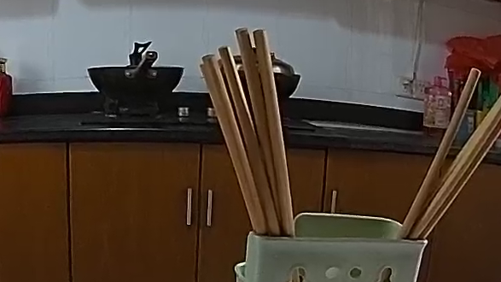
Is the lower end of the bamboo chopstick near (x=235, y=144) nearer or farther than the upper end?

Farther

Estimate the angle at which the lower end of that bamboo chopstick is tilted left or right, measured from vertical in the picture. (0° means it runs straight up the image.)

18° right

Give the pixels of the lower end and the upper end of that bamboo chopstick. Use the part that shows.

(x=262, y=235) and (x=205, y=55)

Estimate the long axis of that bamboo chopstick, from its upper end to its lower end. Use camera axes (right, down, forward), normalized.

x=0.25, y=0.88, z=0.40

